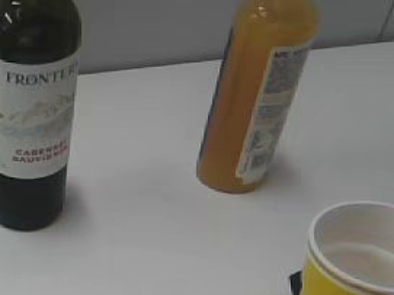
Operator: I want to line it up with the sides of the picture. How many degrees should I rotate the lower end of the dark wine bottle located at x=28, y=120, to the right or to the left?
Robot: Turn it right by 3°
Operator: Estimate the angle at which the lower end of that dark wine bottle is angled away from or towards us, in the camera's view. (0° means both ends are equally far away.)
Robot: Away by 36°
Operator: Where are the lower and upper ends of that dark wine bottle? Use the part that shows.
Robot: x=21, y=229 and x=35, y=0
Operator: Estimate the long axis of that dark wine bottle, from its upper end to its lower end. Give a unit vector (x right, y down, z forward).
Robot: [-0.19, 0.79, 0.59]
